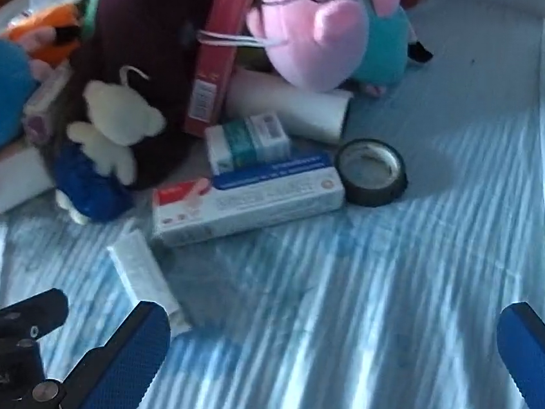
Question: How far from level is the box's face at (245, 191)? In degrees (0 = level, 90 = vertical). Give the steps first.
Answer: Normal (right, down, forward): x=-0.06, y=-0.50, z=-0.86
Up: x=-0.07, y=-0.57, z=-0.82
Result: 5 degrees

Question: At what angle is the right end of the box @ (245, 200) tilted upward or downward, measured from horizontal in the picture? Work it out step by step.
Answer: Ends: right (340, 177); left (150, 224)
Result: 14 degrees upward

